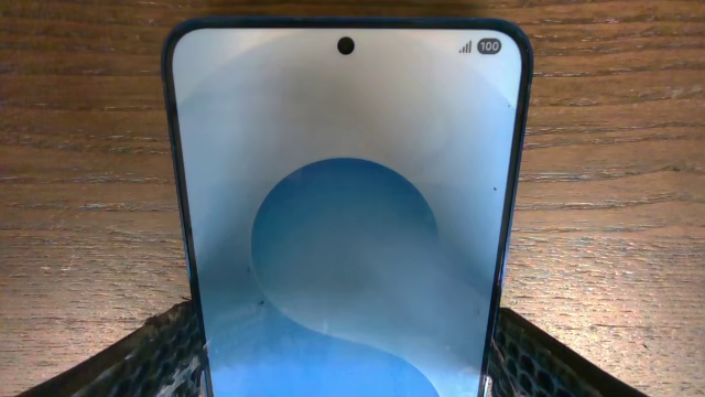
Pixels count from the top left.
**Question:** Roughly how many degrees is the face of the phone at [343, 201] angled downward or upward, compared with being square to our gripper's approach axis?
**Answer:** 11° up.

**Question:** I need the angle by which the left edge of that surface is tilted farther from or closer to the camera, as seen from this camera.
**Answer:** 2° farther.

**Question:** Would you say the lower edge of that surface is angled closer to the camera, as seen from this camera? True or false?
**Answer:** False.

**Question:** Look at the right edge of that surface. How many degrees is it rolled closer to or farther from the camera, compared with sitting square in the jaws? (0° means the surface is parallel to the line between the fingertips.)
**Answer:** 0°.

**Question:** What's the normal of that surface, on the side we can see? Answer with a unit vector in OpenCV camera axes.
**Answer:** [-0.01, 0.26, -0.96]

